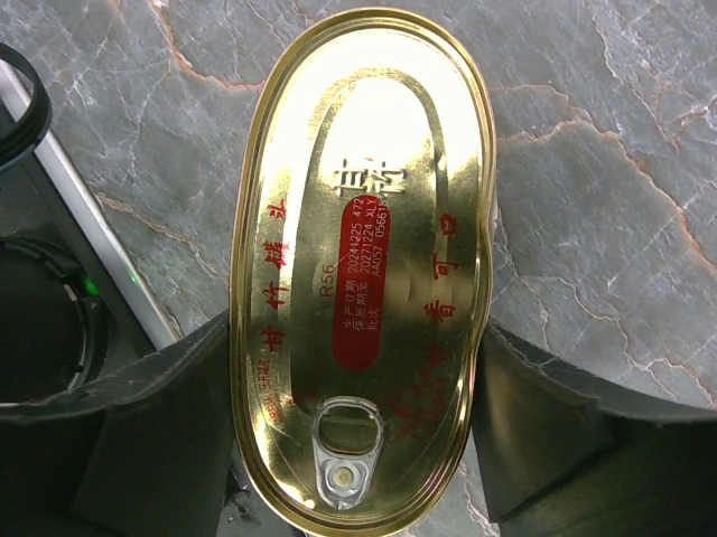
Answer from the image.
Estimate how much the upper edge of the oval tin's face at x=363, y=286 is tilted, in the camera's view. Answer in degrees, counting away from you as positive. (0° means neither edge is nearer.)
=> -5
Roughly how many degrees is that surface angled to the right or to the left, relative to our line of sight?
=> 3 degrees to the left
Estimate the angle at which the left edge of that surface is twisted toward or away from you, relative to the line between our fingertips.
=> 5 degrees away from me
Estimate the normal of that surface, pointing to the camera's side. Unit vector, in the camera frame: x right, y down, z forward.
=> [-0.07, 0.04, -1.00]
